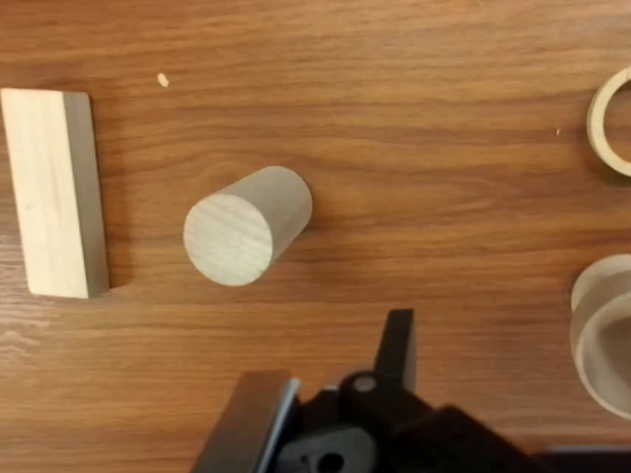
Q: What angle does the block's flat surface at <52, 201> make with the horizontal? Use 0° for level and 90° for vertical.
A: 1 degree
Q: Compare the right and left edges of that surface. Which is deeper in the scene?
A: the left edge
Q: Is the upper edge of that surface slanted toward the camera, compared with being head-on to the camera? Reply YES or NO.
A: YES
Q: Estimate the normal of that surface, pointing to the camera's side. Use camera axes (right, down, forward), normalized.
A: [-0.36, 0.20, -0.91]
